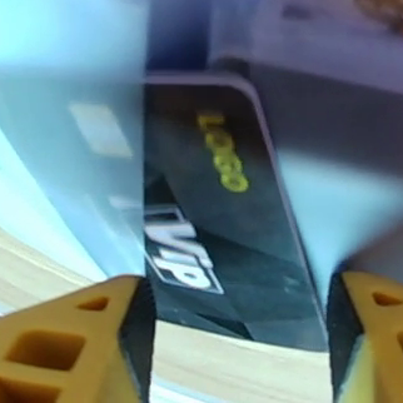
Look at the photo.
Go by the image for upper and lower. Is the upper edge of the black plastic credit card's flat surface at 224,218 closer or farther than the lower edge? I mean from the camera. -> Closer
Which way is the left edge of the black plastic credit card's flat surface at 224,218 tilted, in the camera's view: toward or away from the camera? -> Away
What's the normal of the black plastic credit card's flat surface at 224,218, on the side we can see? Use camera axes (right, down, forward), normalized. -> x=-0.32, y=0.75, z=-0.58
